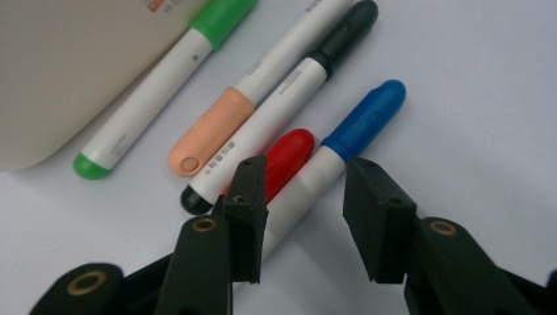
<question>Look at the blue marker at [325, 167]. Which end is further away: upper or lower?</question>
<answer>Upper</answer>
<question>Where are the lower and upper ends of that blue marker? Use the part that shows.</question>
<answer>[254, 248] and [399, 81]</answer>
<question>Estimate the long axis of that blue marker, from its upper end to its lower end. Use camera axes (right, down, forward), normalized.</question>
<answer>x=-0.66, y=0.73, z=-0.15</answer>
